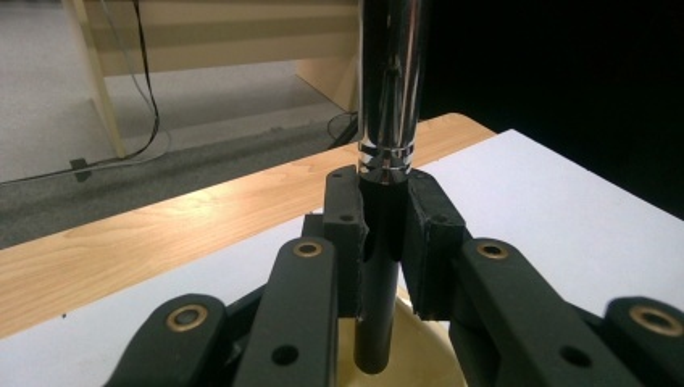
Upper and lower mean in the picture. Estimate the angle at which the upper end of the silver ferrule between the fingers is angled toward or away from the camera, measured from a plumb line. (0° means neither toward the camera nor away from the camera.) away by 2°
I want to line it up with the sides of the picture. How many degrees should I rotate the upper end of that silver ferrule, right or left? turn it left by 4°
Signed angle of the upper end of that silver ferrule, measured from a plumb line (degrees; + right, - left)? -7
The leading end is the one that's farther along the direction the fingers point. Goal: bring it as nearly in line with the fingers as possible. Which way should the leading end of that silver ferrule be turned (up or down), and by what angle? turn it up by 73°
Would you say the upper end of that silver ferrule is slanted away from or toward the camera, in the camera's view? toward
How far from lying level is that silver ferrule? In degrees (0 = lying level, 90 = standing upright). 83°
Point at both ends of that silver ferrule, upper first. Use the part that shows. (396, 0) and (384, 184)
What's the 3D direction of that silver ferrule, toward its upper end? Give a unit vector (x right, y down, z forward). x=-0.01, y=-0.83, z=-0.56
